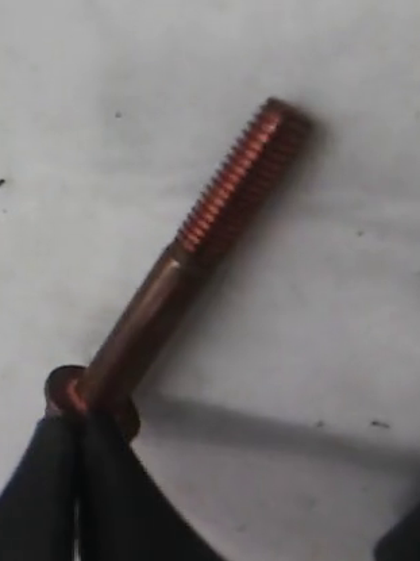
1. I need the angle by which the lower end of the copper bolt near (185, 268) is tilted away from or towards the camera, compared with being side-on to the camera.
21 degrees away
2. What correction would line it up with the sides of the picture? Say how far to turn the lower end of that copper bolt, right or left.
turn it 33 degrees right
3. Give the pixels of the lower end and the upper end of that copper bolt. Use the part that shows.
(84, 420) and (292, 106)
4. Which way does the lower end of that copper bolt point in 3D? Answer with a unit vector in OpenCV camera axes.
x=-0.53, y=0.78, z=0.33
